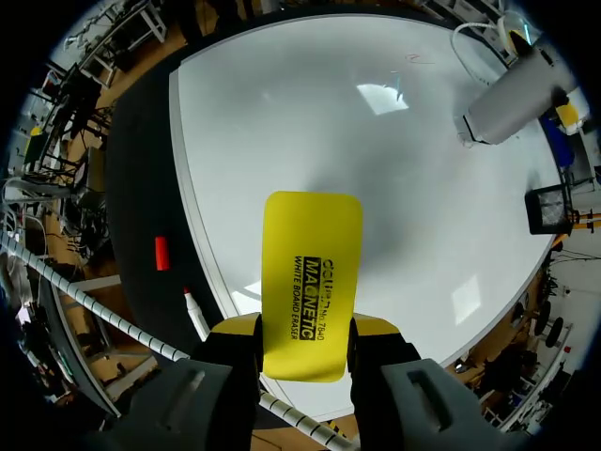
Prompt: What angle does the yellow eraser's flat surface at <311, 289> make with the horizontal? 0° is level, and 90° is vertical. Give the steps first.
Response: Normal (right, down, forward): [-0.04, -0.09, -0.99]
Up: [-0.05, -0.05, -1.00]
Result: 2°

